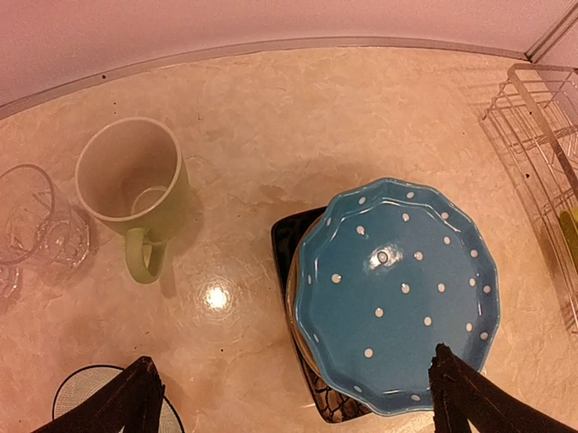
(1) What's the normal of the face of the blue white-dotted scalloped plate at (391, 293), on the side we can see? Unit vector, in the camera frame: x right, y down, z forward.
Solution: [0.19, -0.35, -0.92]
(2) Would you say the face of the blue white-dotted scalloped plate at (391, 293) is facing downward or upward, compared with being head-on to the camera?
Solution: Up
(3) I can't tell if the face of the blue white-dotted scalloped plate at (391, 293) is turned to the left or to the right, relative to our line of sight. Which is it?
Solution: Right
